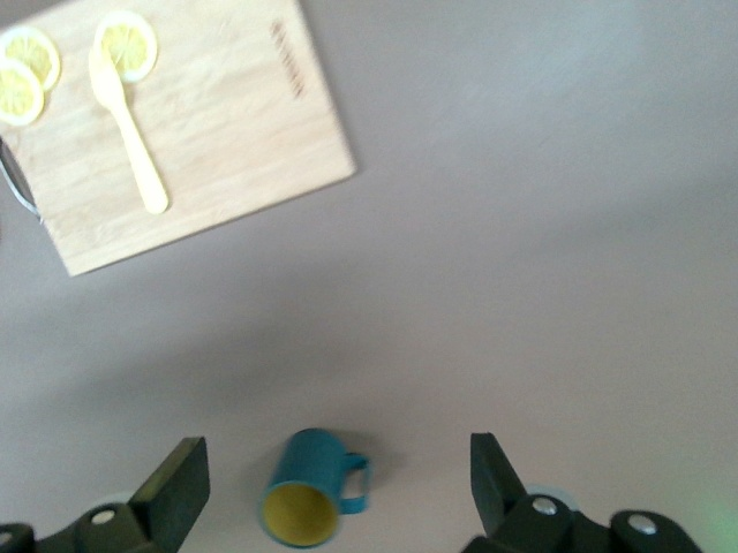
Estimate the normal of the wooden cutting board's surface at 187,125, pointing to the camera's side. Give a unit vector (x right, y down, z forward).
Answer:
[-0.04, 0.26, -0.96]
